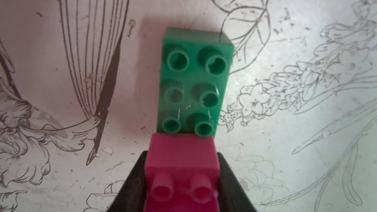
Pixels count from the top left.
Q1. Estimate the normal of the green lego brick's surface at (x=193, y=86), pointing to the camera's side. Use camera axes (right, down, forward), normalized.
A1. x=0.01, y=0.55, z=-0.84

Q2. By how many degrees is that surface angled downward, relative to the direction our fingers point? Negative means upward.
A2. -6

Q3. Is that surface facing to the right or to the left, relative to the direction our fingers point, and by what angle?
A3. left by 1 deg

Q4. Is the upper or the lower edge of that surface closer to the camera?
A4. upper

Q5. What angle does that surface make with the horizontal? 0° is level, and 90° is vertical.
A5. 3 deg

